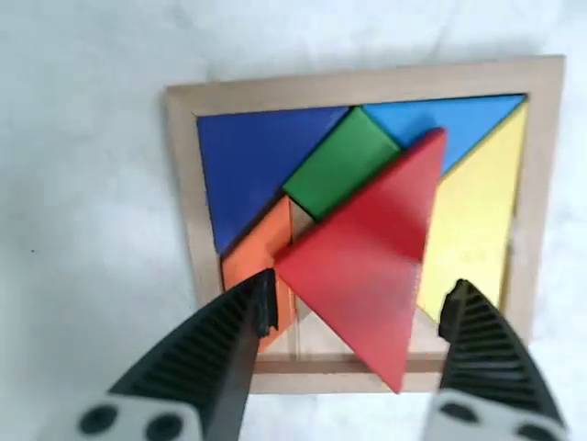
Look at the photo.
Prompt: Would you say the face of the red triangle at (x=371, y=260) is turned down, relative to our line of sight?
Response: yes

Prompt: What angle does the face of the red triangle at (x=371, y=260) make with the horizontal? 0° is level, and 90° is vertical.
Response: 1°

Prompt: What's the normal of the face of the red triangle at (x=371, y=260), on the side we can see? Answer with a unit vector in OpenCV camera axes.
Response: (-0.04, 0.39, -0.92)

